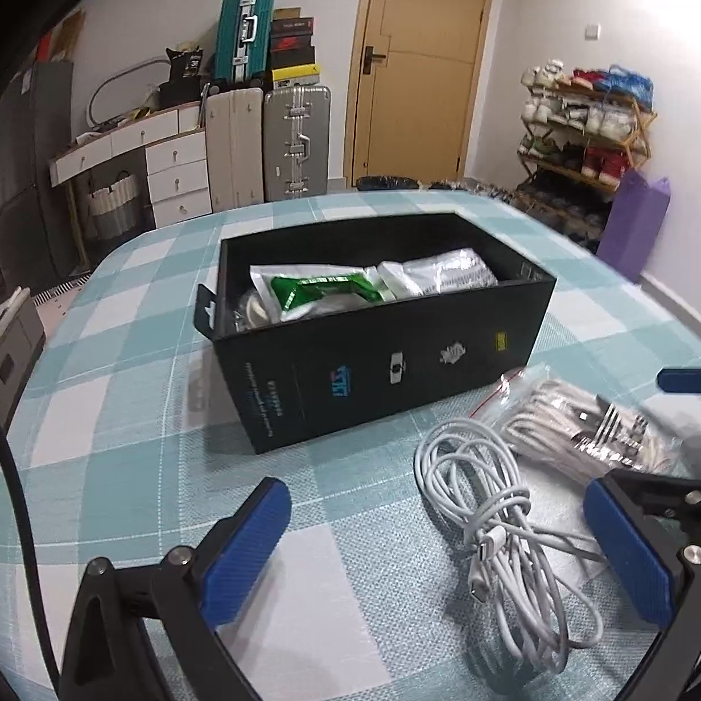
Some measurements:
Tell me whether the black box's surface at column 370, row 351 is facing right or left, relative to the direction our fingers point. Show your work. Normal (right, down, forward): (0.31, 0.59, -0.75)
Fingers: (0.23, -0.19, 0.95)
Result: Right
